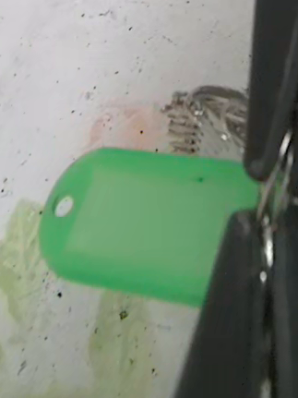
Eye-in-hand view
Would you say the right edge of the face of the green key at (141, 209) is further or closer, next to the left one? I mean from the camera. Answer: closer
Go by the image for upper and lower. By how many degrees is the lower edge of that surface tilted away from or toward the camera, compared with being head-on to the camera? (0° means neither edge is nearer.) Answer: toward the camera by 18 degrees
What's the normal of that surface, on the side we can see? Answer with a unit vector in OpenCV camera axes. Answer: (-0.42, -0.29, -0.86)
